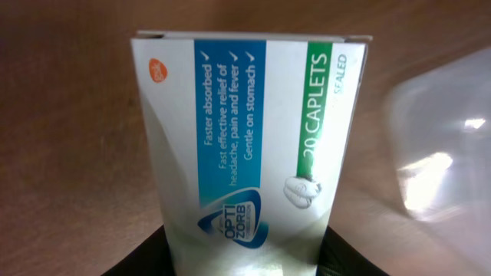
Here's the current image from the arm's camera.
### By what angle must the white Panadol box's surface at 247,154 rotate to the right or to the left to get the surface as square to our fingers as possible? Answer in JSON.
{"turn": "left", "degrees": 1}

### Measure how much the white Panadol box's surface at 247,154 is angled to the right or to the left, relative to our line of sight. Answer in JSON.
{"direction": "right", "degrees": 1}

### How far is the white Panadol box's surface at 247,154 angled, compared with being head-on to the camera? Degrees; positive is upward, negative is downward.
-22

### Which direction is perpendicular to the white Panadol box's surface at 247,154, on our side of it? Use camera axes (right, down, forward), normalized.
(0.01, 0.31, -0.95)

